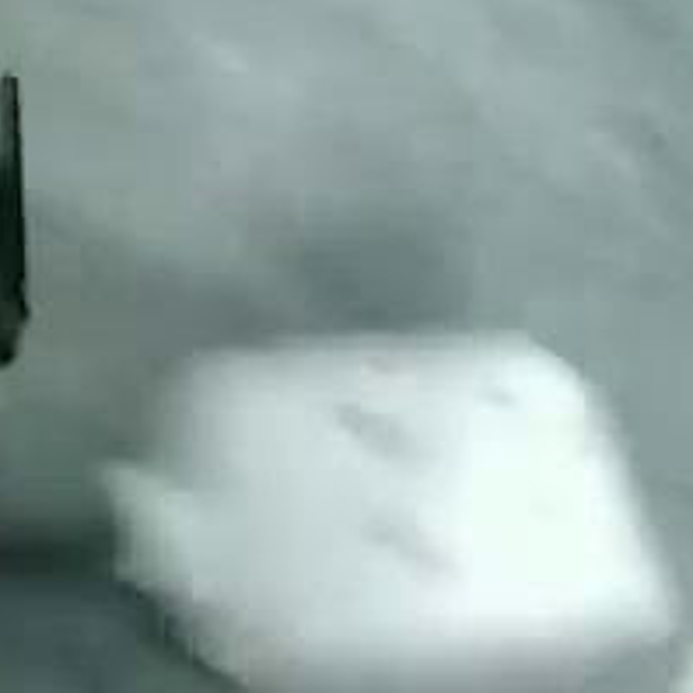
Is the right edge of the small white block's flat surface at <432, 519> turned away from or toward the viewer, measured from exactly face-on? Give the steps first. Normal (right, down, forward): (0.47, -0.35, -0.81)
Result: away from the viewer
